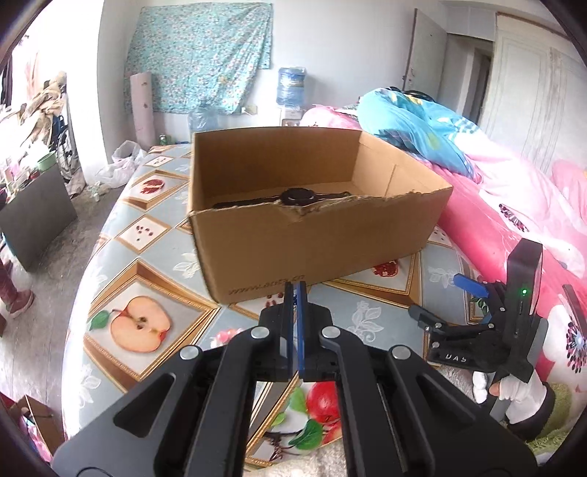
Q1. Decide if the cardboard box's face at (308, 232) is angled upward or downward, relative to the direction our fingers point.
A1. downward

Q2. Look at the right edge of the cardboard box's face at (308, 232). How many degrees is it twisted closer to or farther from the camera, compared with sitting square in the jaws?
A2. 20° farther from the camera

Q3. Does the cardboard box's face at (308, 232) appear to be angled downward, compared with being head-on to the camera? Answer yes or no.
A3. yes

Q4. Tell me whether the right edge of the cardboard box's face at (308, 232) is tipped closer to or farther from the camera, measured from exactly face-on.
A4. farther from the camera

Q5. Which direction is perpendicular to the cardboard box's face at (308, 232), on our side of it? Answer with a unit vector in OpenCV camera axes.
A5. [0.35, 0.67, -0.66]

